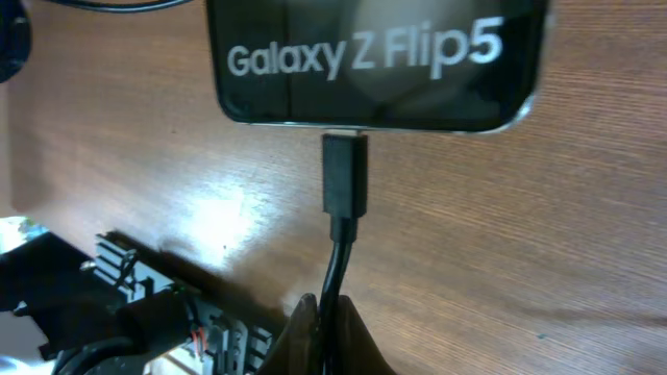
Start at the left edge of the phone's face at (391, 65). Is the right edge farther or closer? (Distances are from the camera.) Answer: closer
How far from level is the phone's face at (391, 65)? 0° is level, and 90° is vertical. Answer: 11°
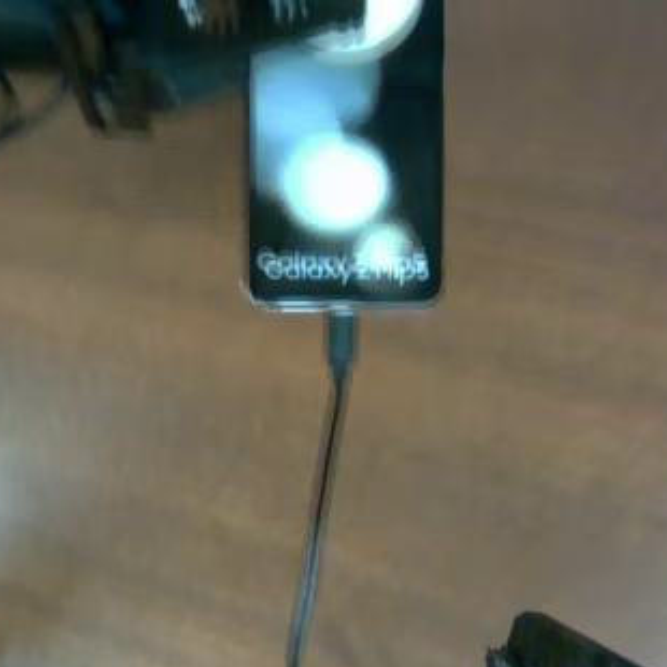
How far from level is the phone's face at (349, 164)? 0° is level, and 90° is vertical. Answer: 23°
